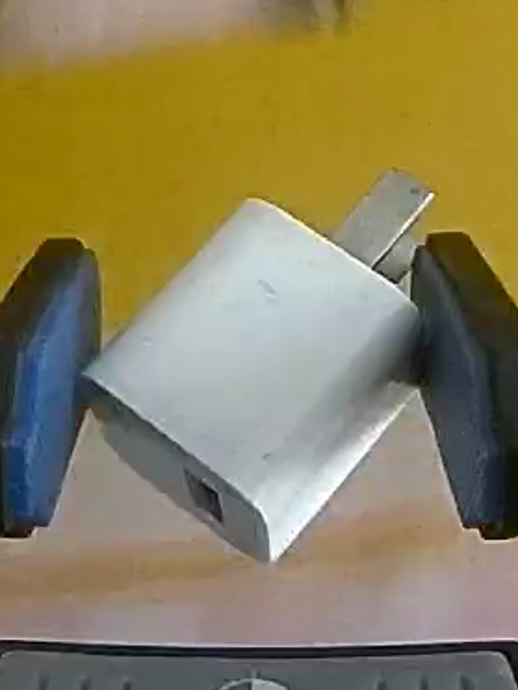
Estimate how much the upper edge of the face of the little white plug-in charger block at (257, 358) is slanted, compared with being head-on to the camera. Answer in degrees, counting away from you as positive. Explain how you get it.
Normal (right, down, forward): x=-0.03, y=-0.43, z=-0.90
Result: 25
